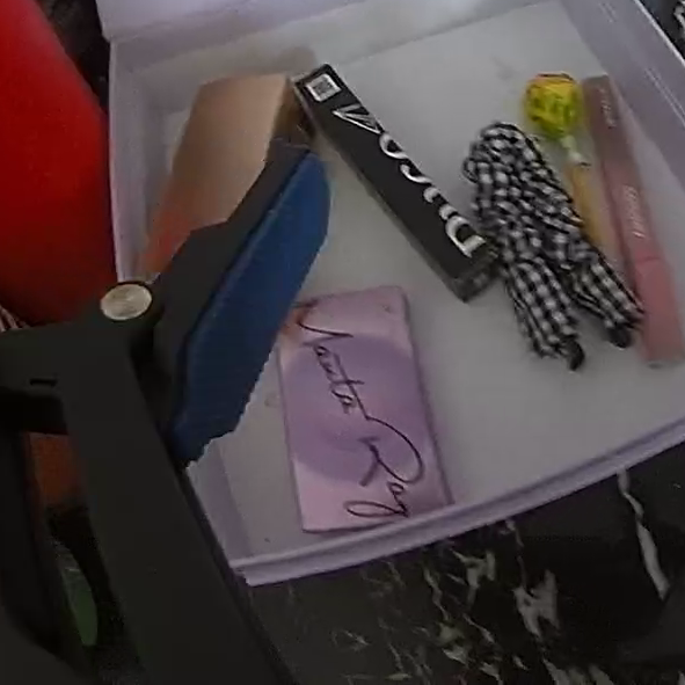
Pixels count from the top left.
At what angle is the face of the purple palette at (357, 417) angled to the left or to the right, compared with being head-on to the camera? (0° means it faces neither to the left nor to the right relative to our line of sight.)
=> 13° left
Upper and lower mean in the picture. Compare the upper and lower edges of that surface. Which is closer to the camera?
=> Lower
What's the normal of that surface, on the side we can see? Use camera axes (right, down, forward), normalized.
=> [-0.23, -0.29, -0.93]
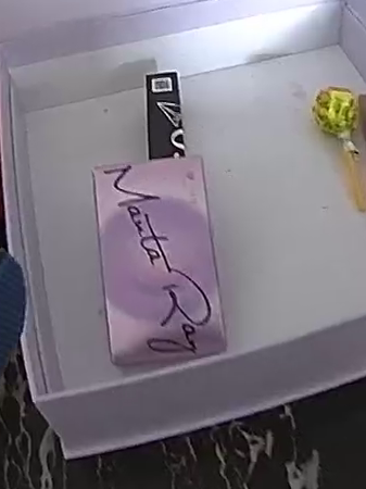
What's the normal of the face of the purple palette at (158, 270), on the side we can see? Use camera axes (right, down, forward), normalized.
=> [-0.01, -0.15, -0.99]
